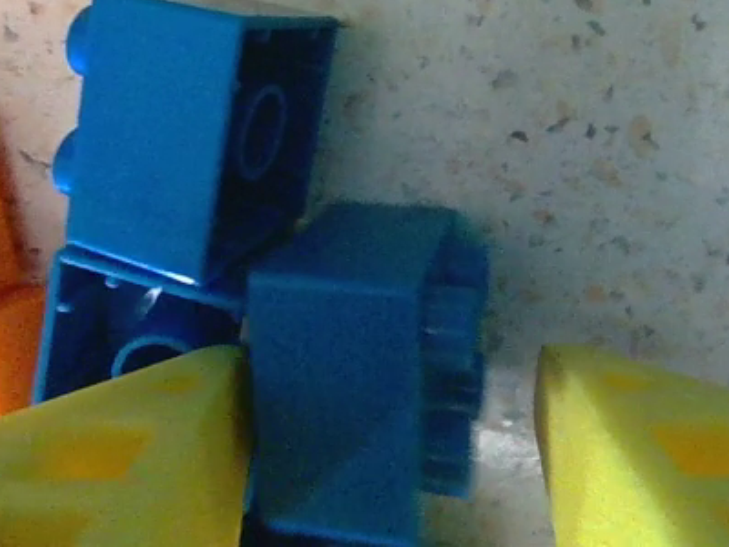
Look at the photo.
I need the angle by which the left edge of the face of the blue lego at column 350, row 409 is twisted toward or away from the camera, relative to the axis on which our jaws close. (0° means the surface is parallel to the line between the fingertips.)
10 deg away

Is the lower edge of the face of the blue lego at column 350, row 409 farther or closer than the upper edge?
farther

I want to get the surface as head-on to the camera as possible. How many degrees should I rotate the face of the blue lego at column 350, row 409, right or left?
turn it 15 deg right

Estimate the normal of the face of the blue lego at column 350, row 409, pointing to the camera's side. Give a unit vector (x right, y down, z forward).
[-0.20, 0.38, -0.90]

